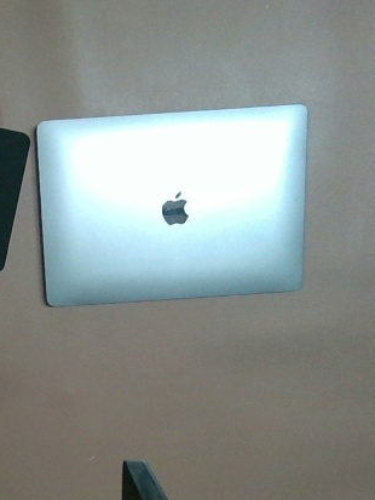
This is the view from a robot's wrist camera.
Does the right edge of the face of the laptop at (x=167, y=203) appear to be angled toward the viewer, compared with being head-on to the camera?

No

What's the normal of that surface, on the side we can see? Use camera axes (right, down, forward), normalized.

(0.34, 0.07, -0.94)

